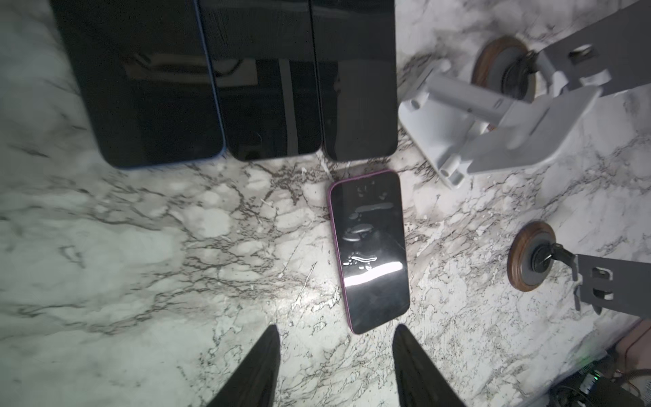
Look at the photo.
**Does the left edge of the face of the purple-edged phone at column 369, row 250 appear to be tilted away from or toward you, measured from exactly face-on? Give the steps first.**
Normal (right, down, forward): [0.31, 0.17, -0.94]
Result: toward

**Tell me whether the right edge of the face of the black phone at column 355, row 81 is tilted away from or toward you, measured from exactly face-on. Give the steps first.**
Normal (right, down, forward): [0.31, 0.16, -0.94]
Result: away

